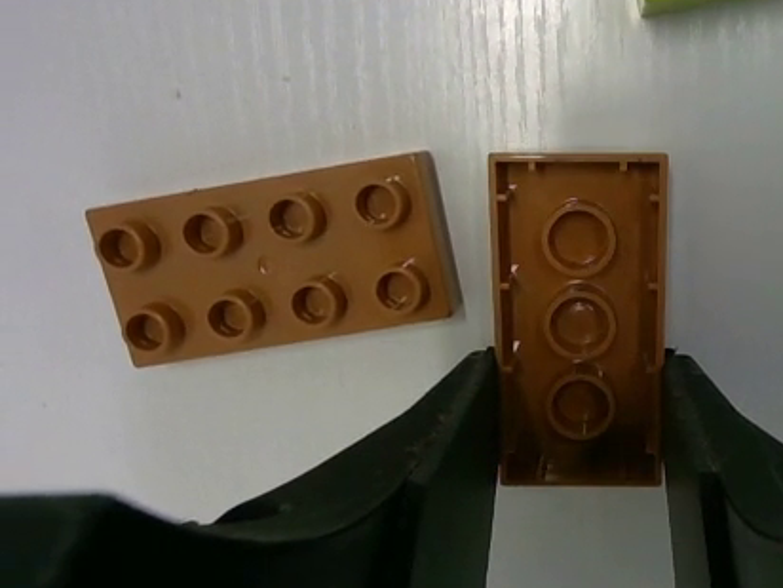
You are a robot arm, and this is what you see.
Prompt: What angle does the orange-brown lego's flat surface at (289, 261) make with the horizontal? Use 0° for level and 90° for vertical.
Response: 0 degrees

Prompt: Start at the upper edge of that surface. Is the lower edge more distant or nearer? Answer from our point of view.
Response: More distant

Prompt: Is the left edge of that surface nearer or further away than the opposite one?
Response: Further away

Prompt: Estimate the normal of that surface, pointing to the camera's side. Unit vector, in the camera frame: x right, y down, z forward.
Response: x=-0.29, y=0.23, z=-0.93

